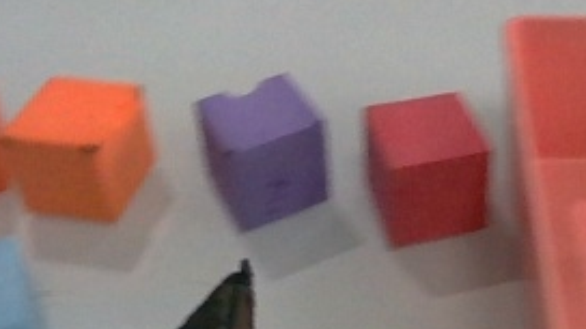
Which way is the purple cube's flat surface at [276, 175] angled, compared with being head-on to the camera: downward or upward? down
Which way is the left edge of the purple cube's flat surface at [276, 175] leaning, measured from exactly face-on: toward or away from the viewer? toward
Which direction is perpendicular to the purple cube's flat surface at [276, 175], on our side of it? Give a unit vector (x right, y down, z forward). (0.42, 0.57, -0.71)
